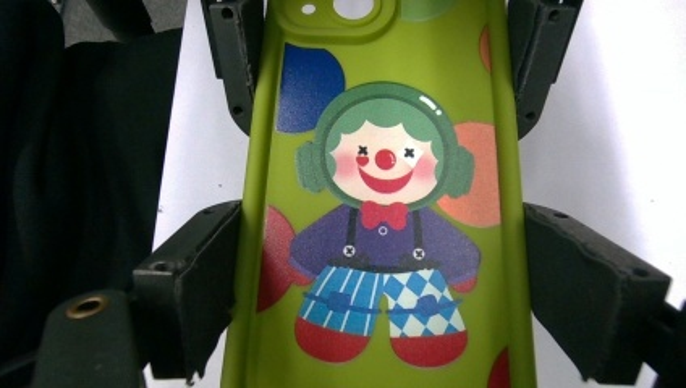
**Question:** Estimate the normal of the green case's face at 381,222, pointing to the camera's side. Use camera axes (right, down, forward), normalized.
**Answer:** (-0.01, -0.26, -0.97)

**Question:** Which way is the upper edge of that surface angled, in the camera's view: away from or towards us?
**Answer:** Away from us

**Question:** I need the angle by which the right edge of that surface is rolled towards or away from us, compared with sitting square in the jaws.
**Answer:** Towards us by 1 degree

